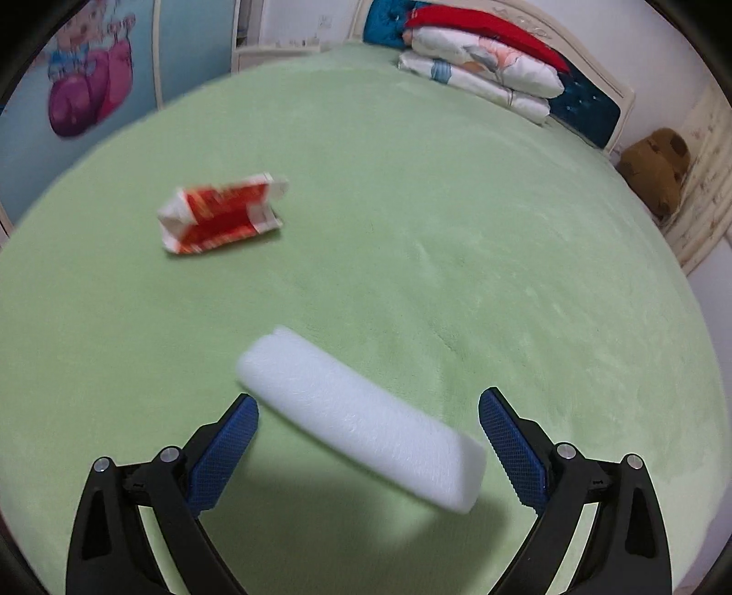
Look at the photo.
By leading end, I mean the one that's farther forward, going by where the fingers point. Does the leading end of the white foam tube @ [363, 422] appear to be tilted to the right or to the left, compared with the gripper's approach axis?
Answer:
Left.
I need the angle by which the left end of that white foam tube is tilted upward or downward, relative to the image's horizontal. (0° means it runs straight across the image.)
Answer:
Up by 31 degrees.
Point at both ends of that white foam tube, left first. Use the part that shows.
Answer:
[249, 344] and [484, 487]
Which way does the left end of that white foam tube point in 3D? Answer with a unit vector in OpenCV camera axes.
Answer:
x=-0.85, y=-0.49, z=0.20
